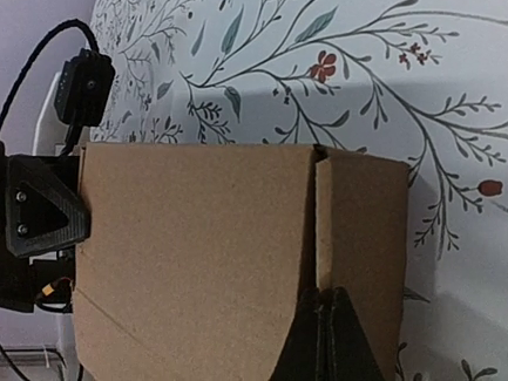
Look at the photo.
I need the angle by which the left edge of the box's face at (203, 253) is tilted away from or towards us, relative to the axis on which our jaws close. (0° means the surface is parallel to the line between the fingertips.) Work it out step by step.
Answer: Normal (right, down, forward): x=-0.72, y=-0.03, z=-0.69
Line between the fingertips: x=0.98, y=0.00, z=-0.17
Result: 36 deg away
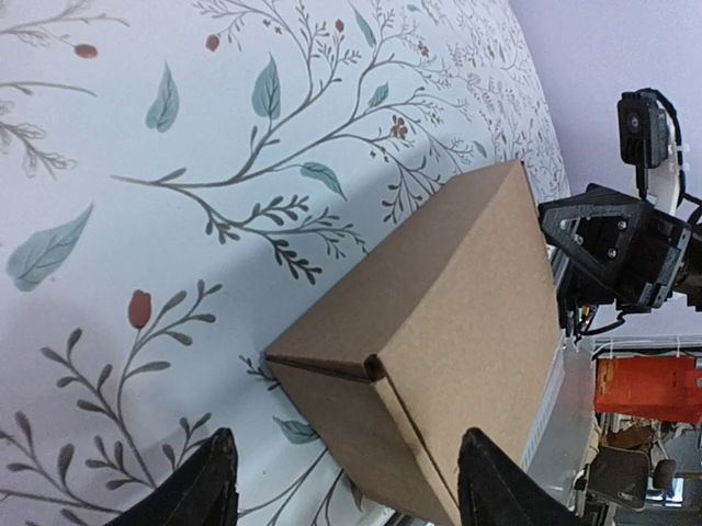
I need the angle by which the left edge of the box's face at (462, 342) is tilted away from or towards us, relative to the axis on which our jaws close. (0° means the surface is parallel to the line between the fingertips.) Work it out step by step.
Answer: Normal (right, down, forward): x=0.71, y=-0.11, z=-0.69
Line between the fingertips: x=1.00, y=0.00, z=0.01
Result: 45 deg towards
